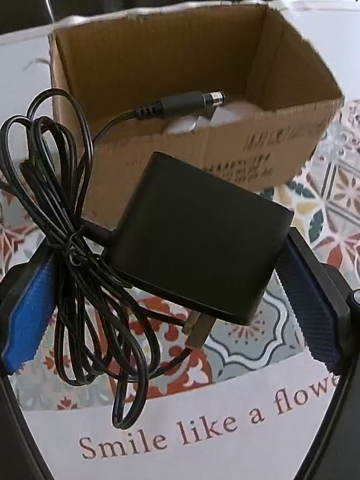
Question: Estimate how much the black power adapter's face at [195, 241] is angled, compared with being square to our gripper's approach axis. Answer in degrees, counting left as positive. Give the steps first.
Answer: Normal (right, down, forward): (0.17, -0.11, -0.98)
Fingers: (-0.03, -0.52, 0.85)
Result: -10

